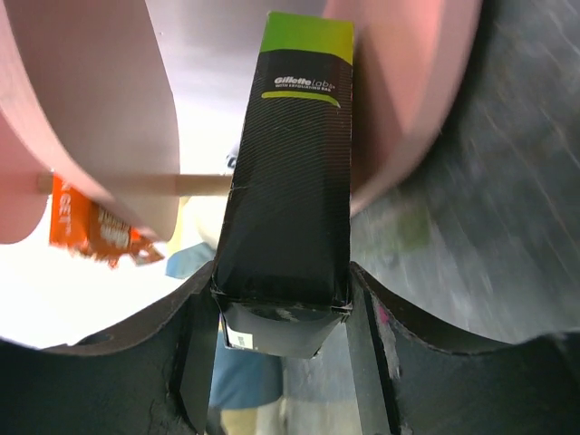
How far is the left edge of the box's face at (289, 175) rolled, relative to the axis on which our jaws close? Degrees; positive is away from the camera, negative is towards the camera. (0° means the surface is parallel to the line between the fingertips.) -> -1
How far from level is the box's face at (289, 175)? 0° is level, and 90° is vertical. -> 83°
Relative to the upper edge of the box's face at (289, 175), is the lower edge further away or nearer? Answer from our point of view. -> nearer
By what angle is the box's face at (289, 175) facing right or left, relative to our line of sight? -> 2° right
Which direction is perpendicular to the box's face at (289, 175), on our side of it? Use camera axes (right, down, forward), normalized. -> x=0.02, y=-0.51, z=-0.86
